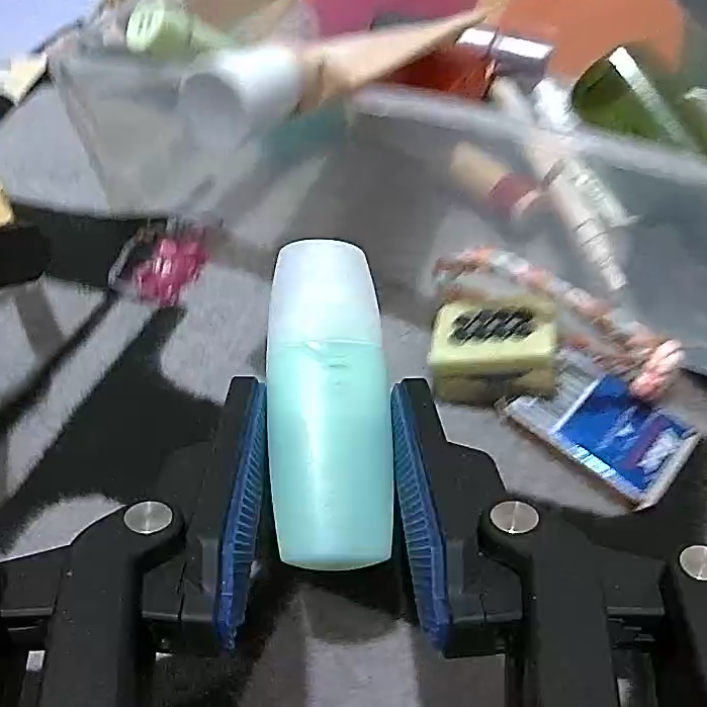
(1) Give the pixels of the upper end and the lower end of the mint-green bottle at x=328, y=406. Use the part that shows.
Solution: x=319, y=239 and x=337, y=572
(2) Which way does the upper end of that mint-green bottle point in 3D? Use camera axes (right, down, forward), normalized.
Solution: x=-0.07, y=-0.88, z=0.46
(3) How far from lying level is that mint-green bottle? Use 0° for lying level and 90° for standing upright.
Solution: 9 deg.
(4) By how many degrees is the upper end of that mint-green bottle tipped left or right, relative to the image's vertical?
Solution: Left by 3 deg.
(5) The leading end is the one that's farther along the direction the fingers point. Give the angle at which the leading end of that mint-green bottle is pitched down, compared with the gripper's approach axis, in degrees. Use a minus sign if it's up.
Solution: -37
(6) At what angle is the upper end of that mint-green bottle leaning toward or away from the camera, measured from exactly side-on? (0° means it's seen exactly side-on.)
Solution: Away from the camera by 25 deg.
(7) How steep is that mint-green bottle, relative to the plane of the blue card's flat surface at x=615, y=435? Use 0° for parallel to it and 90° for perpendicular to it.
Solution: 7 deg.
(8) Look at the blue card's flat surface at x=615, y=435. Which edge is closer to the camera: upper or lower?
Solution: The lower edge.
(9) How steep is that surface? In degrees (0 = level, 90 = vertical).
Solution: 4 deg.
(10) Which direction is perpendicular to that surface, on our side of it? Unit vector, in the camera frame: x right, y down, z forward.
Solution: x=-0.14, y=-0.55, z=-0.82
